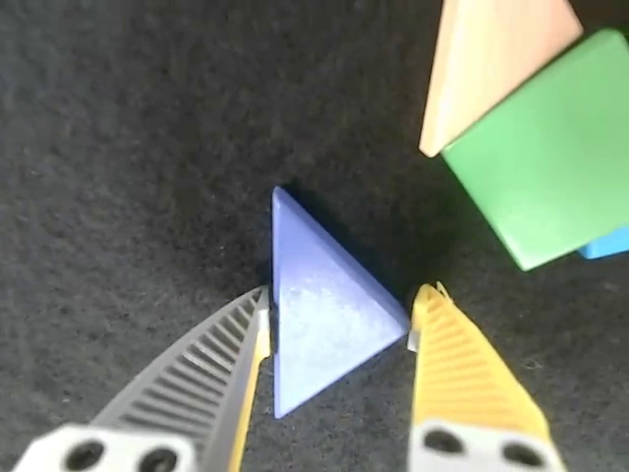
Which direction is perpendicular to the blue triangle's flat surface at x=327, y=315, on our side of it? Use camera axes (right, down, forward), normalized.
[0.00, 0.39, -0.92]
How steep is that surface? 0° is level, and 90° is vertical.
5 degrees
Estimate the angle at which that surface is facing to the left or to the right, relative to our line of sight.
right by 2 degrees
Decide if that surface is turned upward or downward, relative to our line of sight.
down
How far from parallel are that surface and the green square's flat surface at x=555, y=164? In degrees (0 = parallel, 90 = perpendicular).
4 degrees
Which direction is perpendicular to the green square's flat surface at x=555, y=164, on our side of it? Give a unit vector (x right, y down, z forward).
[-0.06, 0.41, -0.91]
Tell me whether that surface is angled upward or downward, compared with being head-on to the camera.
down
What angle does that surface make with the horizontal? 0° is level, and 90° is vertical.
7 degrees
